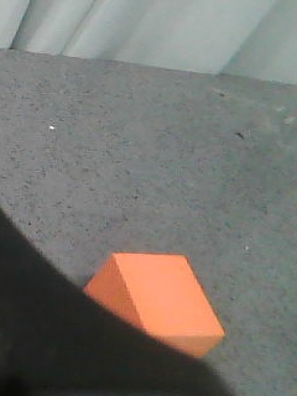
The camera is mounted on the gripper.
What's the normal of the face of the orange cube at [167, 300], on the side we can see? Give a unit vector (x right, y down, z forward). x=0.49, y=-0.63, z=-0.61
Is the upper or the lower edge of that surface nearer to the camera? the lower edge
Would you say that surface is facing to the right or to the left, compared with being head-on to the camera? to the right
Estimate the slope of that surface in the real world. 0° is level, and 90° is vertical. 0°
